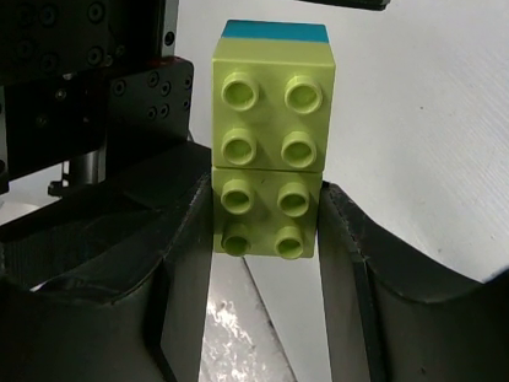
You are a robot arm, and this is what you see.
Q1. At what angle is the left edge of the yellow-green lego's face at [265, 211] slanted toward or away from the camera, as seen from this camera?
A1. 3° away.

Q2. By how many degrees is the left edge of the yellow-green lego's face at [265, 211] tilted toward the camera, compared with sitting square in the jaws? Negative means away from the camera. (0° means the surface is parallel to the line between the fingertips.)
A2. -2

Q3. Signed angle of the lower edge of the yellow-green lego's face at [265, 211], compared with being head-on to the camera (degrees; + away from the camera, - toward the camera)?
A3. 33

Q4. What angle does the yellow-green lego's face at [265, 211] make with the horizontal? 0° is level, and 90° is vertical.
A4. 51°.

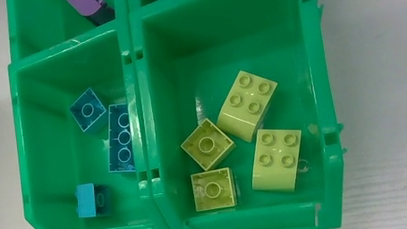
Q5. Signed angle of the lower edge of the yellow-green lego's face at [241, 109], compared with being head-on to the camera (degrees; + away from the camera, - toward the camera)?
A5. -17

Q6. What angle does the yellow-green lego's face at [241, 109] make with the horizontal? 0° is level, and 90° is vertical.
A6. 1°.

